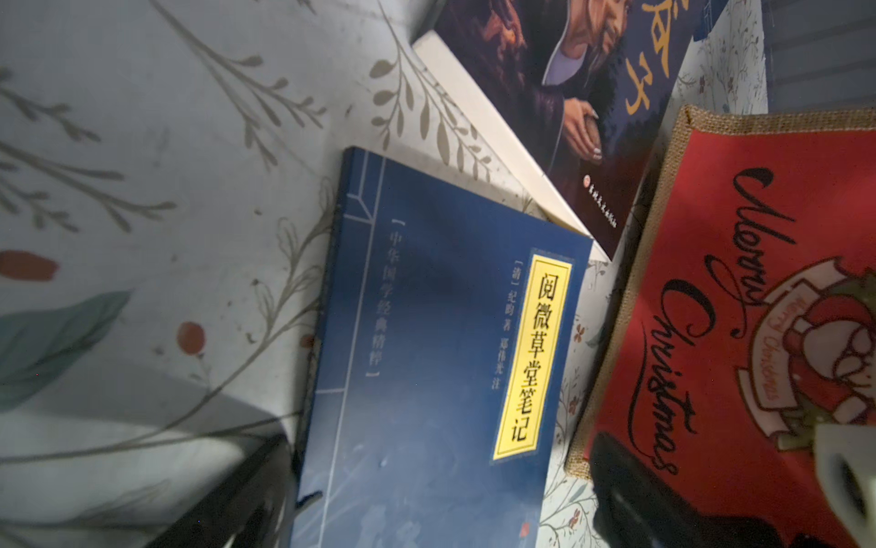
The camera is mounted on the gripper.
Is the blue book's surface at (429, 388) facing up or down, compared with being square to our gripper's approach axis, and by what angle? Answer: Up by 17 degrees
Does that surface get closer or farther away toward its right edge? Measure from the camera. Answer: Farther away
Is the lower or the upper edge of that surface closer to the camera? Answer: Upper
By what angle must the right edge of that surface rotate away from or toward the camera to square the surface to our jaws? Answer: Turn it toward the camera by 32 degrees
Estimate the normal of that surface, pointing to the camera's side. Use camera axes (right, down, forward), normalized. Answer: x=0.53, y=0.14, z=-0.83
